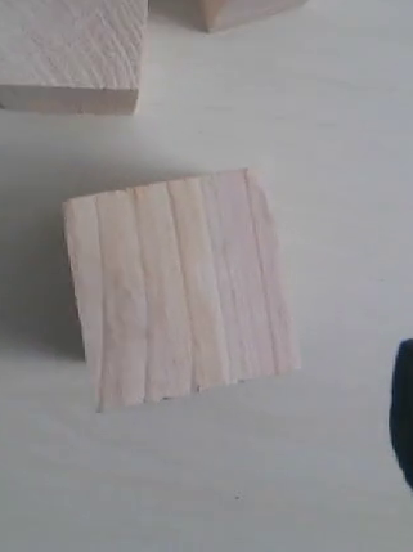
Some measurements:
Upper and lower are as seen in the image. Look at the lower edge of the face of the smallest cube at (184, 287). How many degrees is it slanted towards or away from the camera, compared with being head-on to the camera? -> away by 3 degrees
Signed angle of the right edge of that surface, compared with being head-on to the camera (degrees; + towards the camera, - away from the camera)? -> -7
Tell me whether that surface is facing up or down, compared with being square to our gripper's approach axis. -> up
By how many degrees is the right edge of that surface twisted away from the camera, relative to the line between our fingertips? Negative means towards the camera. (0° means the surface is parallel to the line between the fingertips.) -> 3
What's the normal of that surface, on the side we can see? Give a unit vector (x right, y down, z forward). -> [0.15, 0.04, -0.99]
